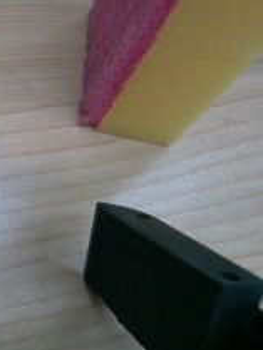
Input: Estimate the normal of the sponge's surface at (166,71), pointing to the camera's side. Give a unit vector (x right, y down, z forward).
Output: (0.00, 0.81, -0.59)
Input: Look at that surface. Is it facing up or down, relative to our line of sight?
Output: down
